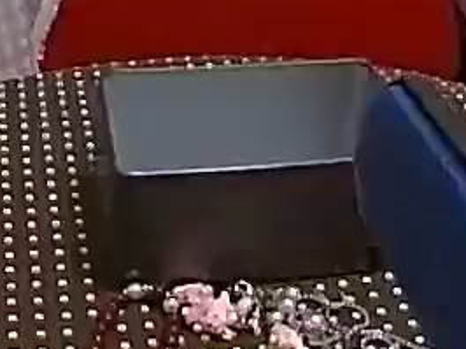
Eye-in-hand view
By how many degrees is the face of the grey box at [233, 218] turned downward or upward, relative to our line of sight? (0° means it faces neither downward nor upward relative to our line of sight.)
down by 36°
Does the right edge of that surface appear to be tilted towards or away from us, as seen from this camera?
away
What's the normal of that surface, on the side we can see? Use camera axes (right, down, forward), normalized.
[0.19, 0.55, -0.81]
